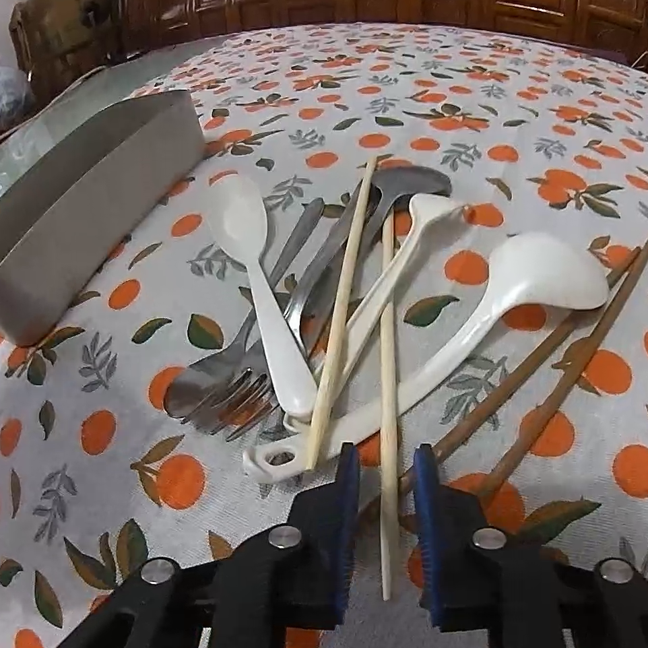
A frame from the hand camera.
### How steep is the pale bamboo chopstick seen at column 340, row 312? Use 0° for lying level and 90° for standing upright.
2 degrees.

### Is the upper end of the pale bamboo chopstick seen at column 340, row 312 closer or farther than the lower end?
Farther.

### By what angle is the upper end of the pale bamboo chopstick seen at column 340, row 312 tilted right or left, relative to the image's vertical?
Right by 10 degrees.

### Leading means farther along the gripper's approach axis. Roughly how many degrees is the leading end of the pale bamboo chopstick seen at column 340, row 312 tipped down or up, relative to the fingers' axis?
Up by 40 degrees.

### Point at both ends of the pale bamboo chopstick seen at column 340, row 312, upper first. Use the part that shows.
column 371, row 156 and column 313, row 470

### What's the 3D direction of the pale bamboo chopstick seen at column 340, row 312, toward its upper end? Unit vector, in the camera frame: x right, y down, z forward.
[0.16, -0.77, 0.62]

